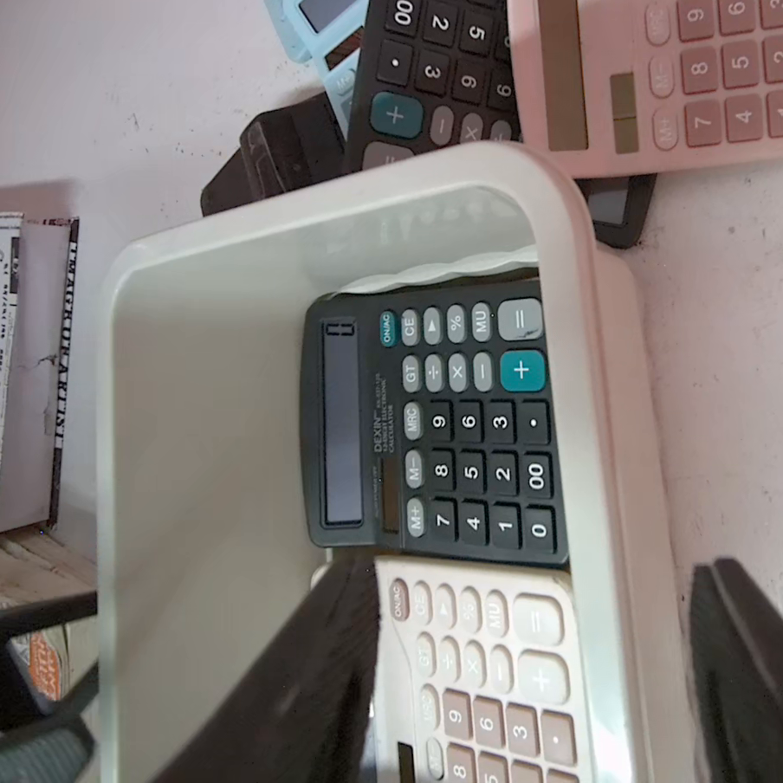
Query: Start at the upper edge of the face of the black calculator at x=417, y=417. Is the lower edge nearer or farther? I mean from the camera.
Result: farther
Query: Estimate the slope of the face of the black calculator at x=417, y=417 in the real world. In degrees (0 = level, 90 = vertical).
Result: 2 deg
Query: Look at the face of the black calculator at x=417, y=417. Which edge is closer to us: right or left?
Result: the right edge
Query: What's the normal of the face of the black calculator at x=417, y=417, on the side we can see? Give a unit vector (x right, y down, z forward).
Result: x=-0.63, y=0.12, z=-0.76
